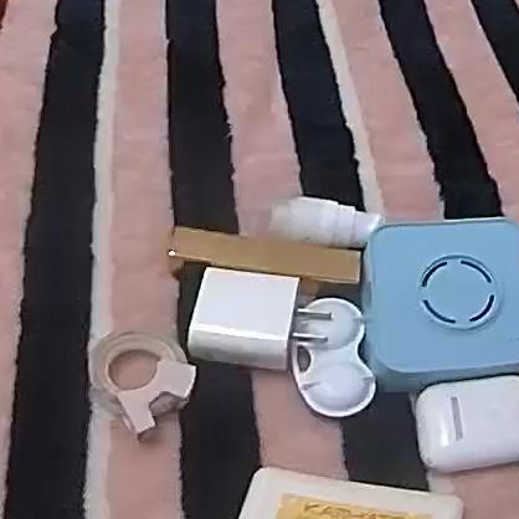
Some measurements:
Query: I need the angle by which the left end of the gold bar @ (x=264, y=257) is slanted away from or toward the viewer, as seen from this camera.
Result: Toward by 2 degrees.
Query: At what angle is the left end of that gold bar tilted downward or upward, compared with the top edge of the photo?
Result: Up by 8 degrees.
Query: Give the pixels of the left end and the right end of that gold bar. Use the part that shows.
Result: (x=169, y=241) and (x=359, y=268)
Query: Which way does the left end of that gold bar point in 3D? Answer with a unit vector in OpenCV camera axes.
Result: x=-0.99, y=-0.16, z=-0.02
